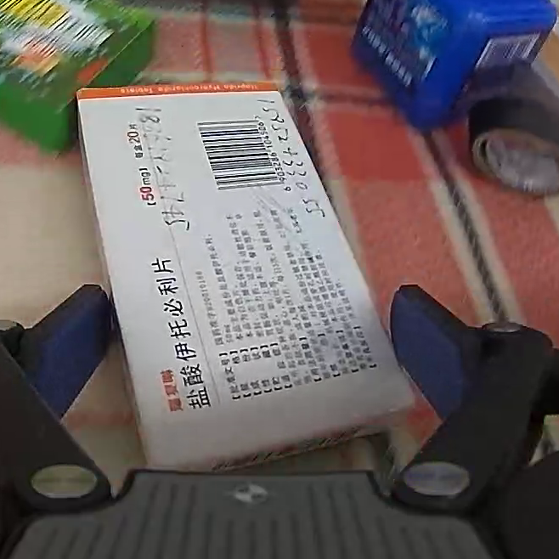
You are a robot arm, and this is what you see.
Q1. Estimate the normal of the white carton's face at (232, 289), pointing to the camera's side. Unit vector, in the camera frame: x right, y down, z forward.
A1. [0.21, -0.49, -0.85]

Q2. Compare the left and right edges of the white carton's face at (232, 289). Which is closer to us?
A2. the left edge

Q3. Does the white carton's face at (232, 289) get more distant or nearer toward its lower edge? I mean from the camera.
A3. nearer

